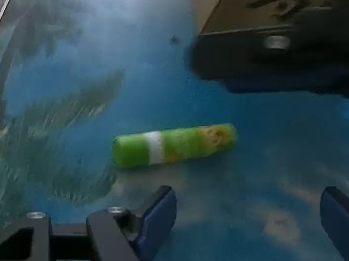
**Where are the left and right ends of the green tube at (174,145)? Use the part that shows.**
(112,154) and (237,136)

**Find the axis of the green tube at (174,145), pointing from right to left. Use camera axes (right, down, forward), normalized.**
x=-0.89, y=0.11, z=-0.45

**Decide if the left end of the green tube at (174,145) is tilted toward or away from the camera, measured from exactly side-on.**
toward

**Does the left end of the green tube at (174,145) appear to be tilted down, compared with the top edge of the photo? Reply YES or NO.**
YES

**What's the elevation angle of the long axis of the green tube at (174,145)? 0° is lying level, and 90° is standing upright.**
1°

